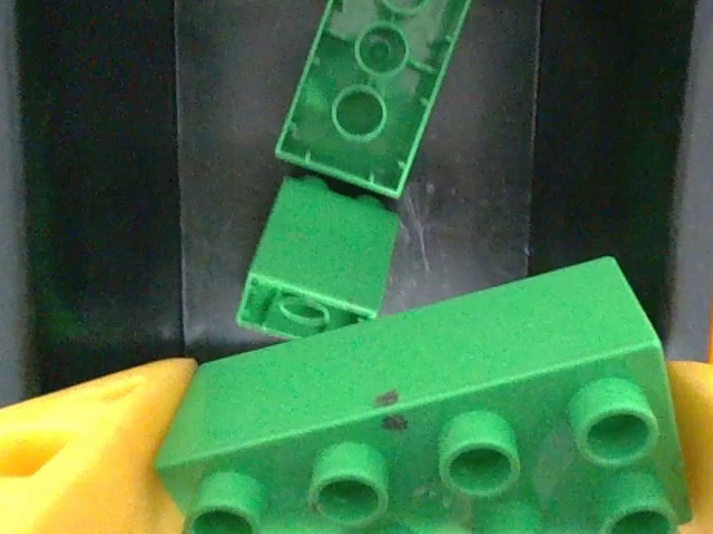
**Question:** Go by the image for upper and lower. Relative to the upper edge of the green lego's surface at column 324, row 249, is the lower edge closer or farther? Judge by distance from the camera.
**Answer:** closer

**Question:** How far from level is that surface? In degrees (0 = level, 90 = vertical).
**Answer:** 51°

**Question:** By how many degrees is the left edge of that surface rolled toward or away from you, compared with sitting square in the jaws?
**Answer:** toward by 21°

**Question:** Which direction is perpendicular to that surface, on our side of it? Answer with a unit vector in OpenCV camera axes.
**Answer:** [0.27, -0.49, -0.83]

